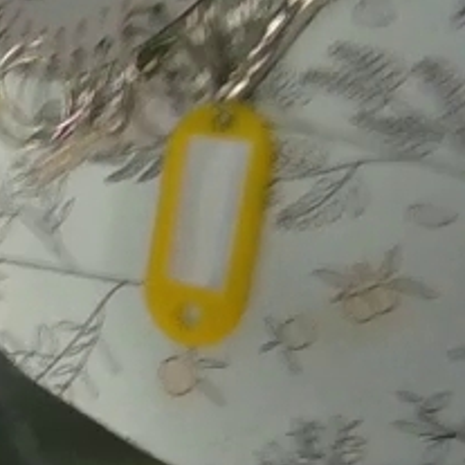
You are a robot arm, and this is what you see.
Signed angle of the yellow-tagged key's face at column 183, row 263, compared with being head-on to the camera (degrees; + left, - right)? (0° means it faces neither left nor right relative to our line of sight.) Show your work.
Normal (right, down, forward): [-0.53, -0.06, -0.84]
Result: 35
